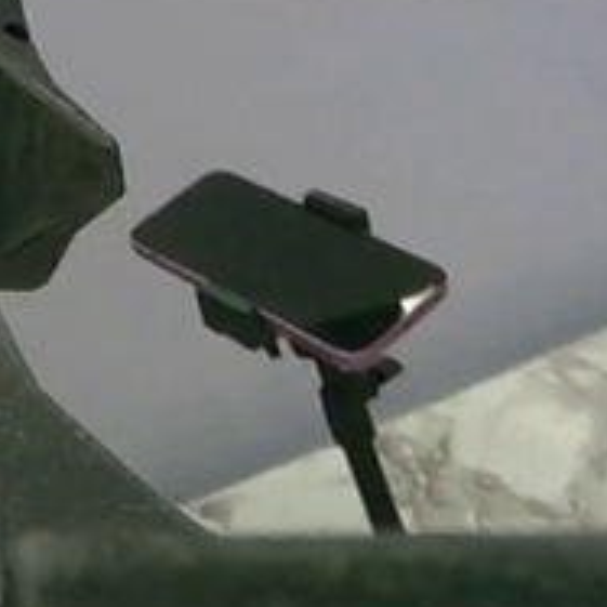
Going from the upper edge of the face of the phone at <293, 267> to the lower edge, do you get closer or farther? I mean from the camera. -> closer
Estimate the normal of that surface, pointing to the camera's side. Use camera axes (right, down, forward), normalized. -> [-0.08, -0.74, -0.67]
